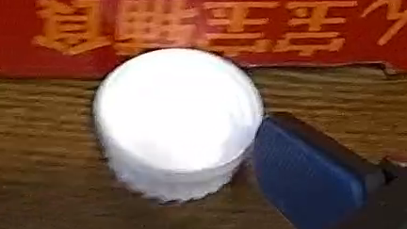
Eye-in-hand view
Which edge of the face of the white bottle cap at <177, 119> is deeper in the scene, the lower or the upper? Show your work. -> Normal (right, down, forward): x=0.12, y=-0.57, z=-0.81
Result: The upper edge.
